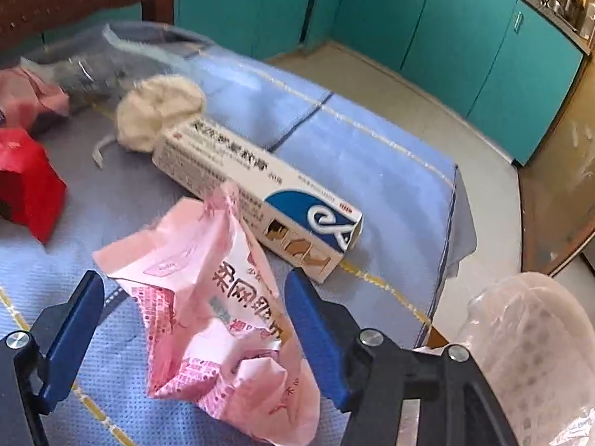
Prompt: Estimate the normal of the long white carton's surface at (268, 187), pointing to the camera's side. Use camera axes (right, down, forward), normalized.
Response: [0.39, -0.56, -0.73]

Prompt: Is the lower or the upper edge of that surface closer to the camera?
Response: the lower edge

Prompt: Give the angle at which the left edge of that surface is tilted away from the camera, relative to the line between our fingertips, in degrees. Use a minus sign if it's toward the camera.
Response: -9

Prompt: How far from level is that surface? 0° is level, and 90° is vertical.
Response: 8°

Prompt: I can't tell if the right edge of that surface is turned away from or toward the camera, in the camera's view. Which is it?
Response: away

